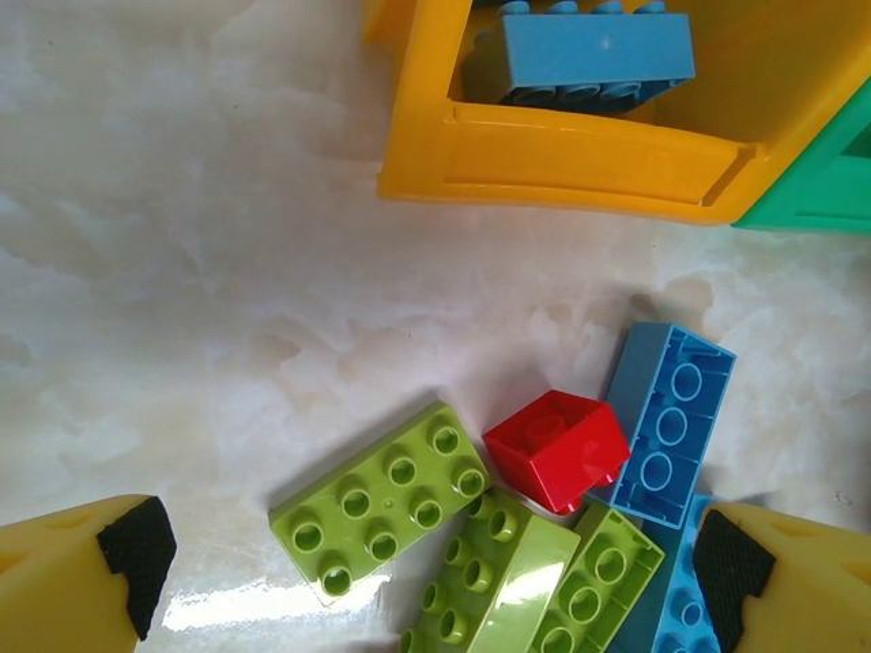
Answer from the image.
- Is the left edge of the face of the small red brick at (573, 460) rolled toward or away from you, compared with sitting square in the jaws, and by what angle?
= toward me by 19°
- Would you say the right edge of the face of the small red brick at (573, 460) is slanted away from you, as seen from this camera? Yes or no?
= yes
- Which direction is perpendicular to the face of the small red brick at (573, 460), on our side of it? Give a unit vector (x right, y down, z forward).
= x=0.34, y=0.00, z=-0.94
